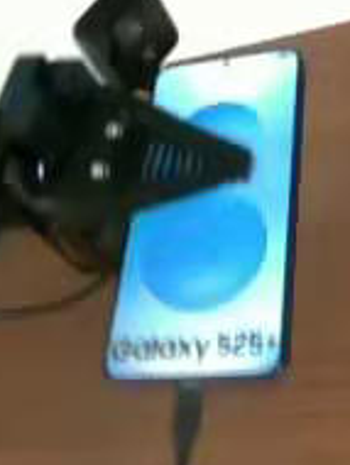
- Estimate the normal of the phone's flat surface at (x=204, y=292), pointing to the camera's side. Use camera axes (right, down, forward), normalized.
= [-0.37, -0.45, -0.81]
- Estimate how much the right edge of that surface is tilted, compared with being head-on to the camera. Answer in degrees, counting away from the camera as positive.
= -22
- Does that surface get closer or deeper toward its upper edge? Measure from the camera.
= deeper
